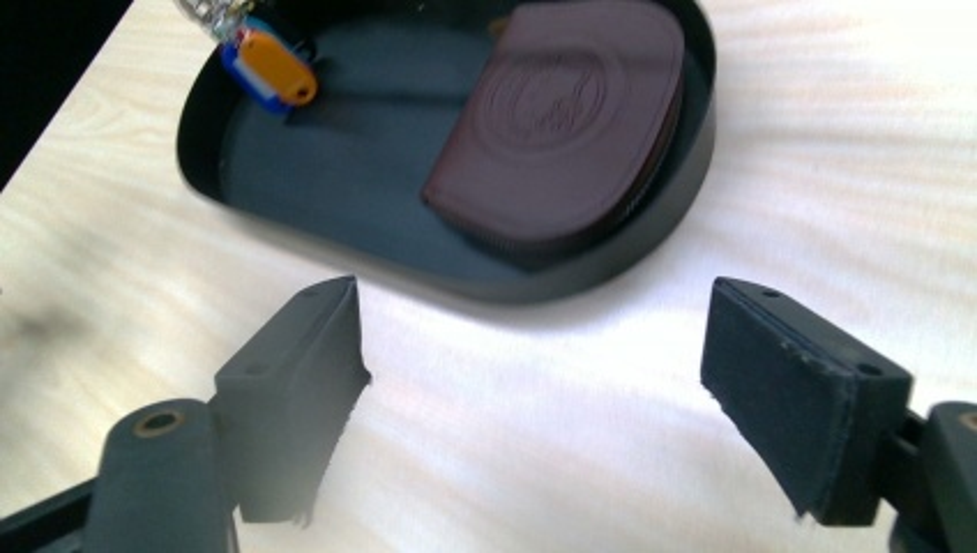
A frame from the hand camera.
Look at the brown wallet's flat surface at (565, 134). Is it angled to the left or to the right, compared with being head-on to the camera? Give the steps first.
Normal (right, down, forward): x=-0.39, y=-0.32, z=-0.86
Result: left

